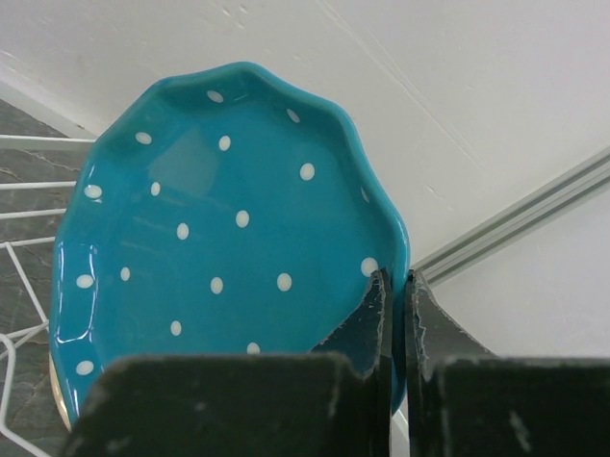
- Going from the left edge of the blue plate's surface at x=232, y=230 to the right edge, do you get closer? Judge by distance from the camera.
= yes
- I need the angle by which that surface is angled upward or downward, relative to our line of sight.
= 3° up
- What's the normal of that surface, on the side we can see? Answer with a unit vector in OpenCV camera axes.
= (-0.59, -0.04, -0.81)
